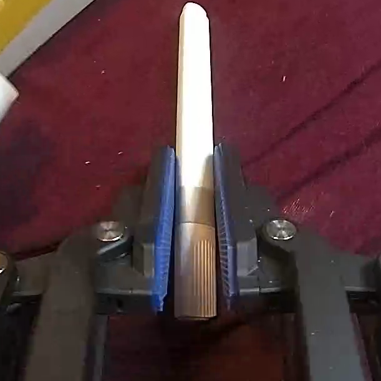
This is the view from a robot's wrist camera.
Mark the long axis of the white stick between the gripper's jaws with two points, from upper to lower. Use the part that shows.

x=193, y=3 and x=197, y=319

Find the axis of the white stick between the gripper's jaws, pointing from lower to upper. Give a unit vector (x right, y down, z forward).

[0.00, -0.88, 0.48]

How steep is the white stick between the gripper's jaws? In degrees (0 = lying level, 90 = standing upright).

10 degrees

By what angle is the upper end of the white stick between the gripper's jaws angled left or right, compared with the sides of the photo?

left by 1 degree

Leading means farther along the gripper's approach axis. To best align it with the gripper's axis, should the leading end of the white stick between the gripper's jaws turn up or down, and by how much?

turn it down by 27 degrees

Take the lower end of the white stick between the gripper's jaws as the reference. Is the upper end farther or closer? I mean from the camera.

farther

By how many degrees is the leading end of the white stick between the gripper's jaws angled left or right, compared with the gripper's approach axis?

0 degrees

